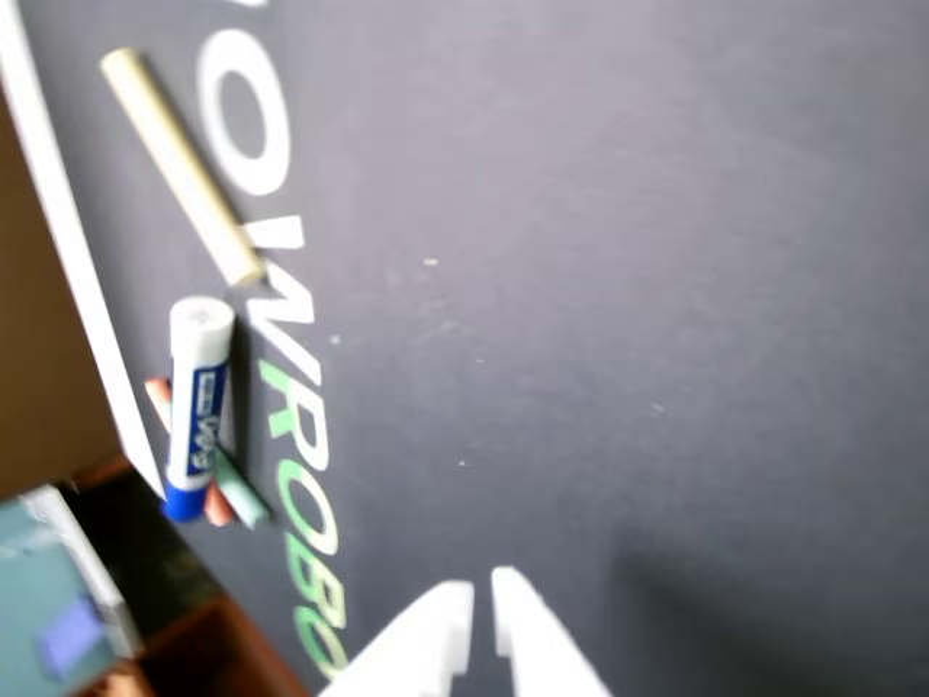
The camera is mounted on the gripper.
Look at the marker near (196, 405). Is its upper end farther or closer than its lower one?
Closer.

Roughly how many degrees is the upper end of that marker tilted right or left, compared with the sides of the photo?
Right by 4°.

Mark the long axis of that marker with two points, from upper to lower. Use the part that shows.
(203, 296) and (187, 519)

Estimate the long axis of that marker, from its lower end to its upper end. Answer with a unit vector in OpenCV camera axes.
[0.36, -0.74, -0.57]

